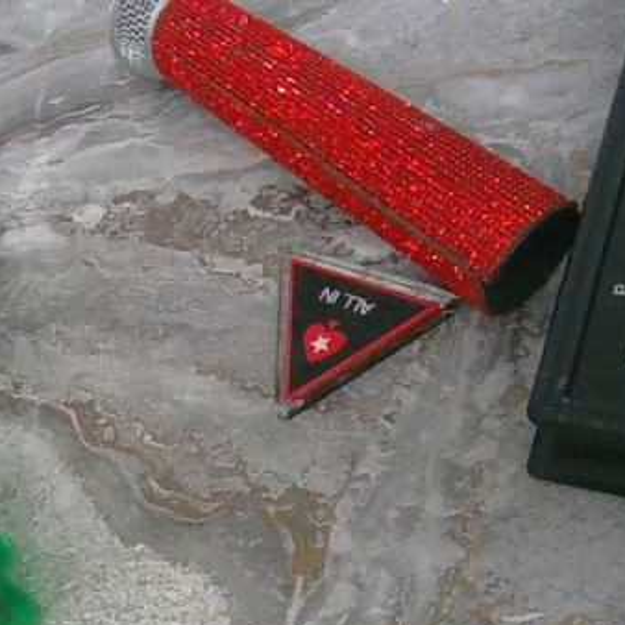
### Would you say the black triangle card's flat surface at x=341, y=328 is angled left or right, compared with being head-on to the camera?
Left

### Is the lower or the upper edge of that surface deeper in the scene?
The upper edge

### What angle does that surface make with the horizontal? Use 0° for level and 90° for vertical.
1 deg

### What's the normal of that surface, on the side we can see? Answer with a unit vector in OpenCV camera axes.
(-0.26, -0.51, -0.82)

